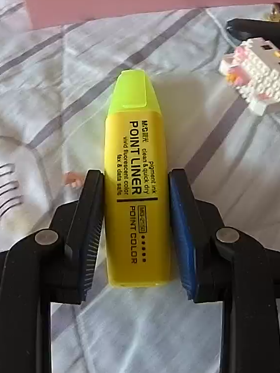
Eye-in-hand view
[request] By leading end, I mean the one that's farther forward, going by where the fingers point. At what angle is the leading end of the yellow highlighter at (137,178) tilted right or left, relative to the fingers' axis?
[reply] Left by 1 degree
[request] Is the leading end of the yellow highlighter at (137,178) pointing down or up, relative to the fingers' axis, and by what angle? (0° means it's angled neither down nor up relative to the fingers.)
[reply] Up by 36 degrees
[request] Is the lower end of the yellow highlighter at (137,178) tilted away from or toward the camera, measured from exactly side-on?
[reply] Toward the camera
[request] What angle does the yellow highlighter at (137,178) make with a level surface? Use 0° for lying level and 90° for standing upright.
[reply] 5 degrees
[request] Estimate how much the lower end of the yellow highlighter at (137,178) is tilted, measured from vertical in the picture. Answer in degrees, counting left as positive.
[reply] -2
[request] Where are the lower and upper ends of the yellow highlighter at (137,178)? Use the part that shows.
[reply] (140,286) and (133,69)
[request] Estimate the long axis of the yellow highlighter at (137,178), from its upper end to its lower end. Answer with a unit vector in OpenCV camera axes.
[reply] (0.03, 0.93, -0.37)
